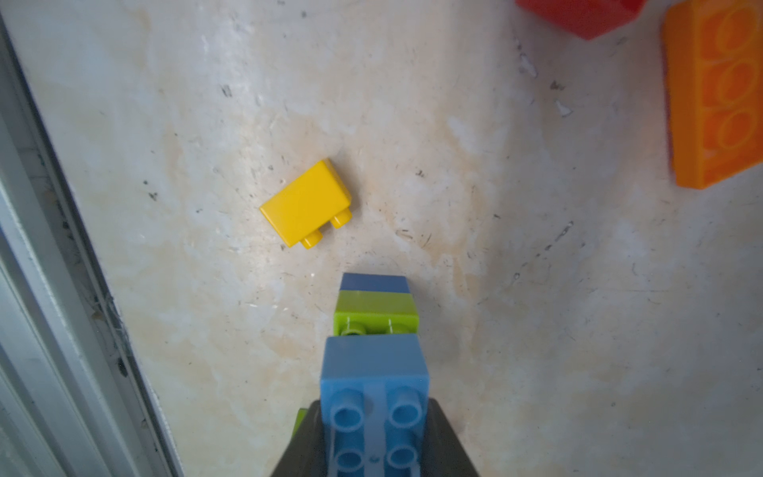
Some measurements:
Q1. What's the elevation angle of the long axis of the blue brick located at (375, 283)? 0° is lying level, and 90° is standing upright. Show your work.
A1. Ends: right (410, 284); left (340, 281)
Axis, left to right (right, down, forward): (1.00, 0.05, 0.06)
Up: (0.03, 0.33, -0.94)
Result: 1 deg

